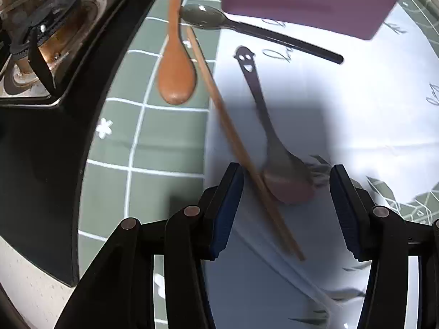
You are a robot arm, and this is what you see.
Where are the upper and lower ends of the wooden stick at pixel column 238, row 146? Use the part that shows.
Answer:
column 188, row 25 and column 302, row 261
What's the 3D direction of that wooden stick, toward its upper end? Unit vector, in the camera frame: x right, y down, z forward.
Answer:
x=-0.38, y=-0.87, z=0.31
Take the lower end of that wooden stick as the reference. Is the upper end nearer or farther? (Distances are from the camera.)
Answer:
Farther
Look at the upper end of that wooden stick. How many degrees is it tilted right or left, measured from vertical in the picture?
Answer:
Left by 26°
